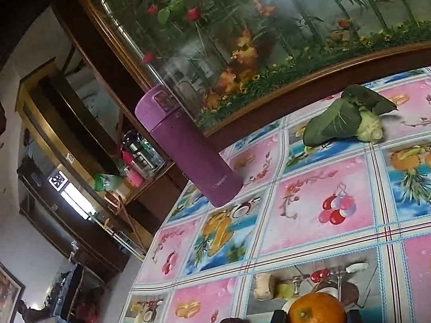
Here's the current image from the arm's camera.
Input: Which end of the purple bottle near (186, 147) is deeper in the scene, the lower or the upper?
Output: The lower end
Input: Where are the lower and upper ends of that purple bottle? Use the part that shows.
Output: (232, 198) and (143, 95)
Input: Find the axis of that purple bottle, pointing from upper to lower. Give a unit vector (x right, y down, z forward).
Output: x=0.62, y=0.73, z=0.27
